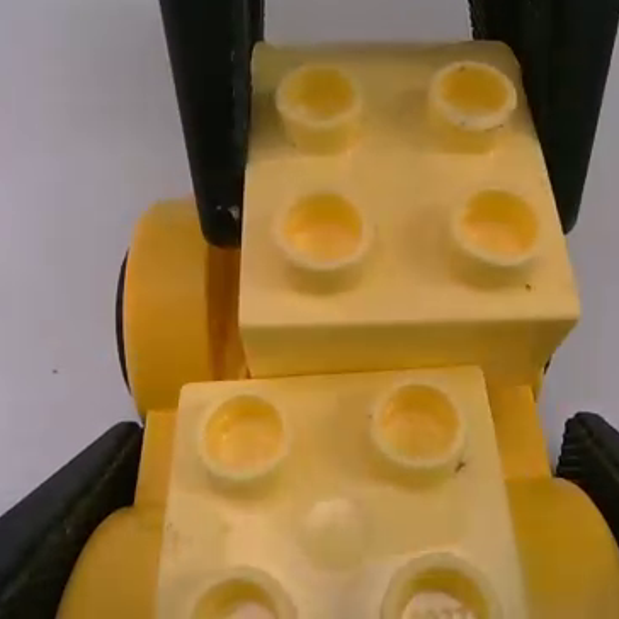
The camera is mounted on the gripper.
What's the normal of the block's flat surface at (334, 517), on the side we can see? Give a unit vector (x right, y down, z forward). (-0.08, -0.50, -0.86)
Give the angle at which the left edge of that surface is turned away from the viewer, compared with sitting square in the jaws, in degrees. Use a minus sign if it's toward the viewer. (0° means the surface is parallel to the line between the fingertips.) 1
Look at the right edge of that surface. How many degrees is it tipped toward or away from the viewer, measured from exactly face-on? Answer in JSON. {"direction": "toward", "degrees": 3}
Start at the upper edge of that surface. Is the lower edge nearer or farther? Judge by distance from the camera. Nearer
